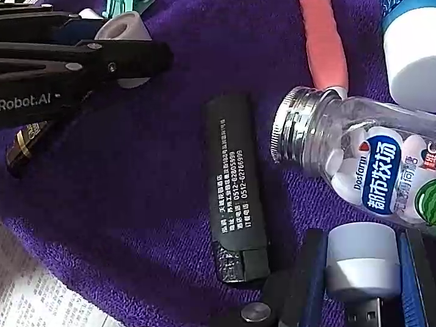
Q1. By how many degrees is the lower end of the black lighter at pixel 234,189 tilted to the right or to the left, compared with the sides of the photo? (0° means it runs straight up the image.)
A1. Right by 4°.

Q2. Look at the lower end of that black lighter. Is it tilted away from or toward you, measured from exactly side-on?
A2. Toward.

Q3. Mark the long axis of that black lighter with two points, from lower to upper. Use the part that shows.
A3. 244,283 and 231,94

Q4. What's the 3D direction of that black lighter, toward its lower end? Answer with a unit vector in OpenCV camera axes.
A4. (0.03, 0.87, -0.50)

